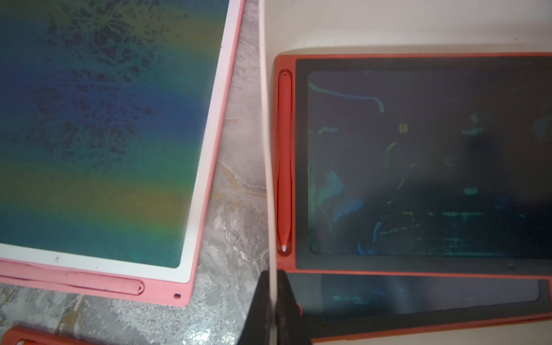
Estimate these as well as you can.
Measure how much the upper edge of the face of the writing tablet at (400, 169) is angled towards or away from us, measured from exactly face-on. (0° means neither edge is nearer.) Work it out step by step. Normal (right, down, forward): x=0.02, y=-0.02, z=-1.00
Result: 2 degrees away.
